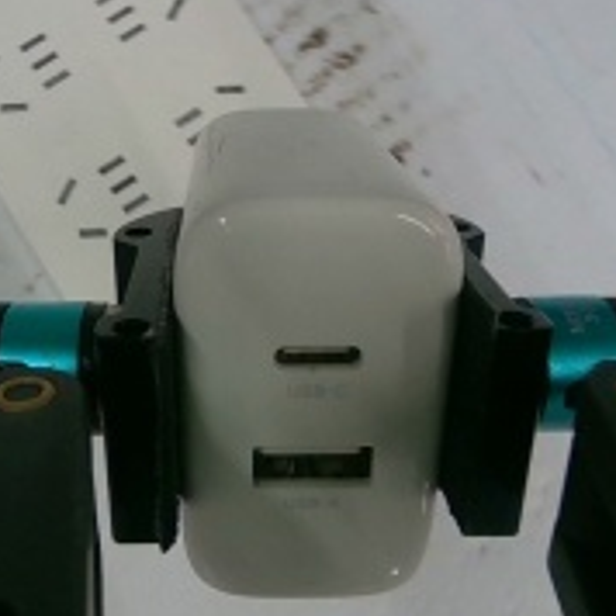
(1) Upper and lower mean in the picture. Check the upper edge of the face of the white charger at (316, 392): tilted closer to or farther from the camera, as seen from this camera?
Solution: Closer
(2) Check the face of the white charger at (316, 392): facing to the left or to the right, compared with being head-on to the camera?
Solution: Right
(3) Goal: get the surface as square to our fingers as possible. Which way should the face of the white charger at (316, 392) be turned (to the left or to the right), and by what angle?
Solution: Turn it 1° left
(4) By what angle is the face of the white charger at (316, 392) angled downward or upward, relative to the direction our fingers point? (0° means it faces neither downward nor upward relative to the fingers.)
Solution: 2° up
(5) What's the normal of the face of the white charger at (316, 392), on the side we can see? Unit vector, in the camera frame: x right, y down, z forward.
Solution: (0.13, 0.32, -0.94)
